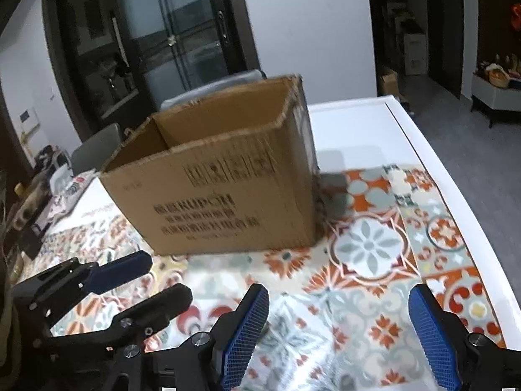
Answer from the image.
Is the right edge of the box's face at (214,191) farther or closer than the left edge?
Closer.
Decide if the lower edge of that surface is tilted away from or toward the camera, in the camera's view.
Away.
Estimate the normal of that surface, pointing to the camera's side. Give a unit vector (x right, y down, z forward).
[-0.18, 0.69, -0.70]
